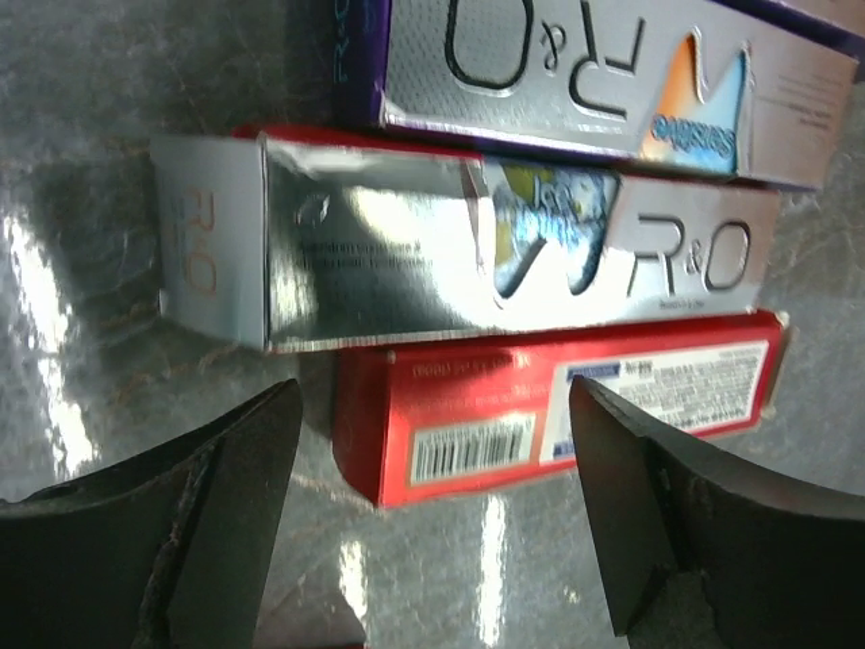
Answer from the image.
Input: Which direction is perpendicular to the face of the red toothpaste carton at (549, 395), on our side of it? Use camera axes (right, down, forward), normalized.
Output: x=0.46, y=0.29, z=-0.84
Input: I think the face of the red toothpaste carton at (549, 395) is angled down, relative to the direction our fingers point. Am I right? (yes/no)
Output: No.
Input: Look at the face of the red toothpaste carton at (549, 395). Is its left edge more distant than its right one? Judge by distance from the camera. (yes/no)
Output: No.
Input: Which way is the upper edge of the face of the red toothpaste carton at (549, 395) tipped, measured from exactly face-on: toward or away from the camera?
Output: Toward the camera.
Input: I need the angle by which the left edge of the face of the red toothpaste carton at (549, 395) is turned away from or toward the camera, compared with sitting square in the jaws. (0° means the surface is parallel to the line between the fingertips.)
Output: Toward the camera by 28°.
